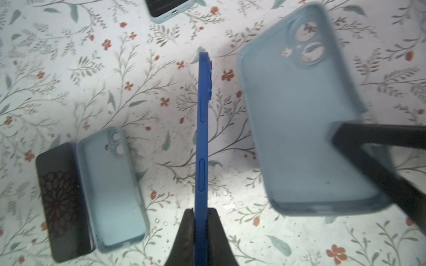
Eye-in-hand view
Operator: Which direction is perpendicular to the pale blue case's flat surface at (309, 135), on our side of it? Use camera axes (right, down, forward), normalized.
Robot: x=-0.21, y=-0.02, z=-0.98
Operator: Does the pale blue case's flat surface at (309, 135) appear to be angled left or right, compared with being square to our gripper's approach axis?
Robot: left
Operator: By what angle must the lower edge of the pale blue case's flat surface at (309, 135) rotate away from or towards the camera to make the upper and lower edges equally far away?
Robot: turn it away from the camera by 1°
